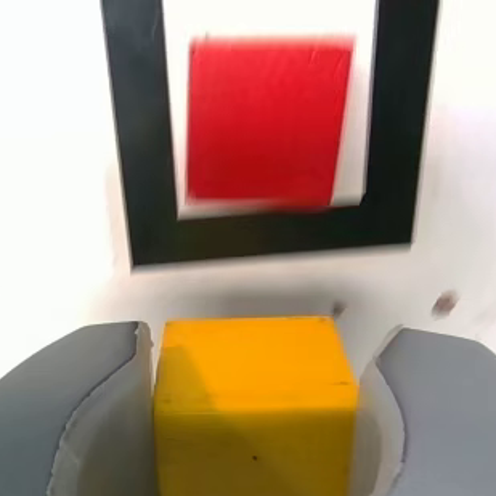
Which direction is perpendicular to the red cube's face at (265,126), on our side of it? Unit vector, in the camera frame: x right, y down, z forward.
x=0.11, y=0.29, z=-0.95

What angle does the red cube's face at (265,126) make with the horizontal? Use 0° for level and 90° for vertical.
1 degree

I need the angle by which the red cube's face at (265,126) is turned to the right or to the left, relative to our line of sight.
right by 8 degrees

